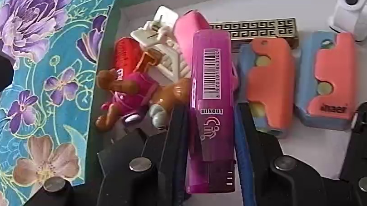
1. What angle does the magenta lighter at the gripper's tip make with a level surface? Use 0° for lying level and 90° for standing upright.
8 degrees.
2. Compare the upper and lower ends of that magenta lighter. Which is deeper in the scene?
Upper.
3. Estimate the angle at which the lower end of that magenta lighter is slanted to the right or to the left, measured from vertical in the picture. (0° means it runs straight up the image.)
0 degrees.
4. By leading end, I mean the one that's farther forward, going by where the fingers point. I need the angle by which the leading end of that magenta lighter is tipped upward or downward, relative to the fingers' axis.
Up by 45 degrees.
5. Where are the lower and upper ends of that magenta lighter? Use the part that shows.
(210, 193) and (211, 29)
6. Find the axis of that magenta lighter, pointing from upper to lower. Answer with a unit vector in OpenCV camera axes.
(-0.04, 0.95, -0.30)
